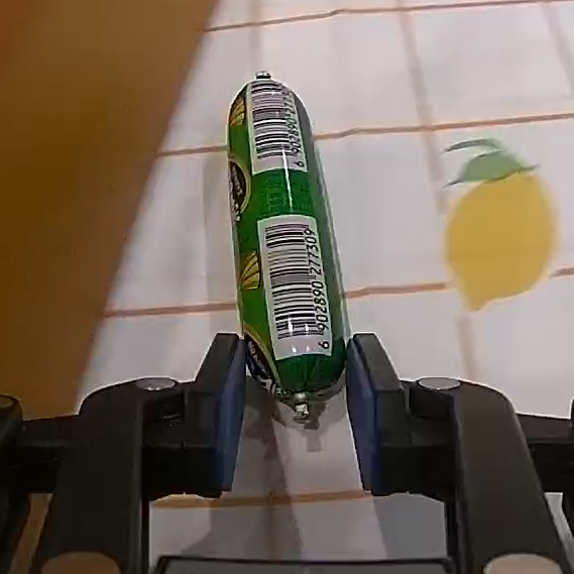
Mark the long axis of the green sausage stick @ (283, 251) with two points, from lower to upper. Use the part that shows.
(309, 429) and (259, 73)
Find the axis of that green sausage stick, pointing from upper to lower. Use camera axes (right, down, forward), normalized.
(0.13, 0.89, -0.43)
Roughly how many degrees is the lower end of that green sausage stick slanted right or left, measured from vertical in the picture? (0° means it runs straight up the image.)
Right by 8°
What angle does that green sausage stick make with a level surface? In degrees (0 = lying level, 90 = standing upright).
1°
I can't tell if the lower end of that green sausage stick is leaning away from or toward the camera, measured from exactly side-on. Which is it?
Toward
